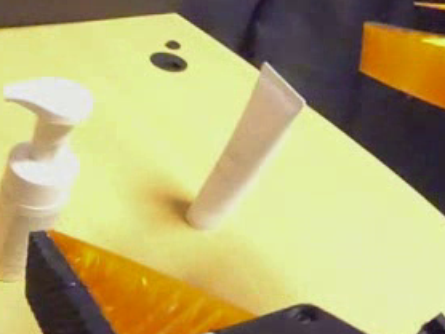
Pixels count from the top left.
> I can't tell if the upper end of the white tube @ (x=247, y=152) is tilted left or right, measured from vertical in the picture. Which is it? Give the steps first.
Ends: upper (x=291, y=75); lower (x=195, y=226)
Result: right
